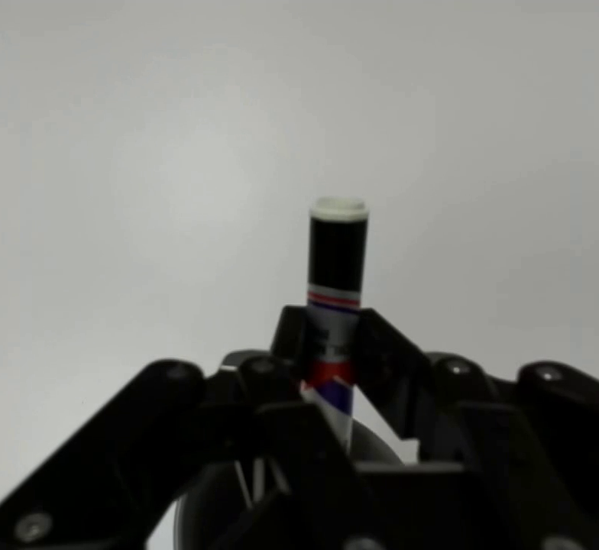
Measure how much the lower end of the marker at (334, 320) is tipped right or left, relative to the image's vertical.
left by 4°
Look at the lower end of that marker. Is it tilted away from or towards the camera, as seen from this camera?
away from the camera
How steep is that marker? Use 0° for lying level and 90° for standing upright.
43°
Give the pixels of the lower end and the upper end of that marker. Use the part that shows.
(325, 446) and (342, 197)
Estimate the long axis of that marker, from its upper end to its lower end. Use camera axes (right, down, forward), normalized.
x=-0.05, y=0.98, z=0.20
